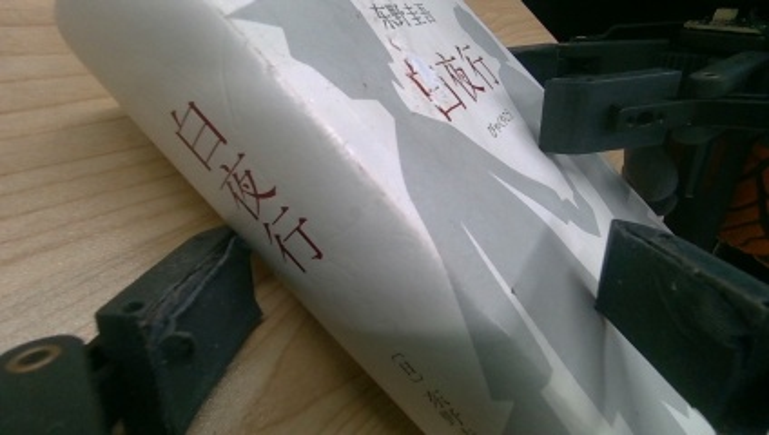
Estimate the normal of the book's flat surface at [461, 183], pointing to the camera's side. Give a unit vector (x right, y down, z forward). (0.58, -0.43, -0.69)
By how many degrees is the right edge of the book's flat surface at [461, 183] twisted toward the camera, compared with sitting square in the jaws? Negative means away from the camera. -35
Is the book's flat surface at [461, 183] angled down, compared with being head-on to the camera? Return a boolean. False
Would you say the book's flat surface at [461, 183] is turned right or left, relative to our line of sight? Right.
